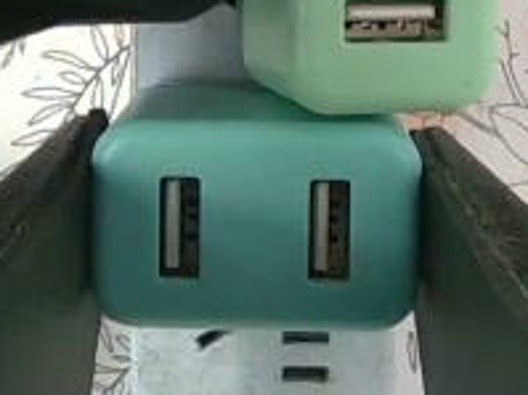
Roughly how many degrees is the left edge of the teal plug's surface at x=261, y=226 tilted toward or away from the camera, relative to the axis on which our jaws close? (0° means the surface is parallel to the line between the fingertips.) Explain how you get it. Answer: Normal (right, down, forward): x=0.00, y=0.21, z=-0.98
Line between the fingertips: x=1.00, y=0.01, z=-0.01
Result: Toward by 1 deg
